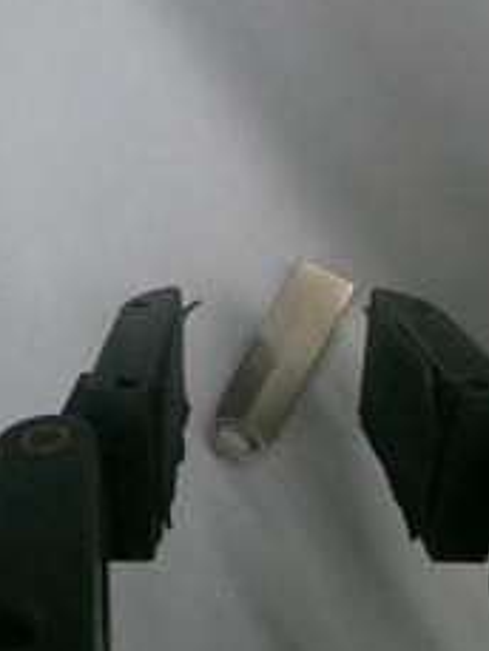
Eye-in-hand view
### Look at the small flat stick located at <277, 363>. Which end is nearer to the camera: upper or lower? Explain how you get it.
Ends: lower <227, 455>; upper <327, 270>
Axis, upper to lower (right, down, forward): x=-0.48, y=0.86, z=-0.17
Result: Lower.

